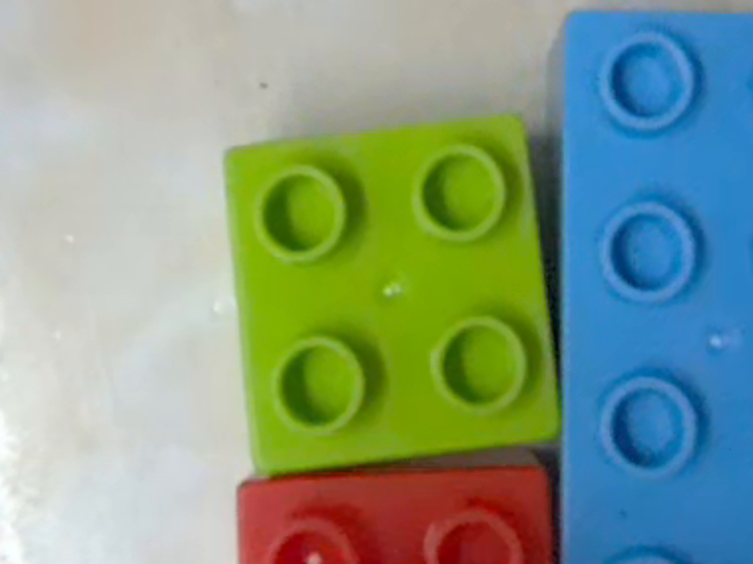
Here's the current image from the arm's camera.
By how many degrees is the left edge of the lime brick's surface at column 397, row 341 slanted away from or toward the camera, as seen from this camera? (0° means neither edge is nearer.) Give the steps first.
Normal (right, down, forward): [-0.02, -0.05, -1.00]
Result: 0°

